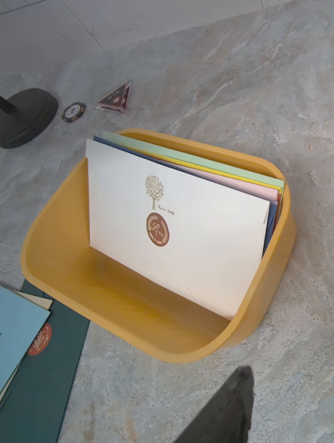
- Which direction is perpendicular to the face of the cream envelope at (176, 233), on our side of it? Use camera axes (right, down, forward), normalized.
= [-0.75, 0.14, -0.65]
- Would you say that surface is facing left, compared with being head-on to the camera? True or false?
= True.
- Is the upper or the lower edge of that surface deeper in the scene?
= The lower edge.
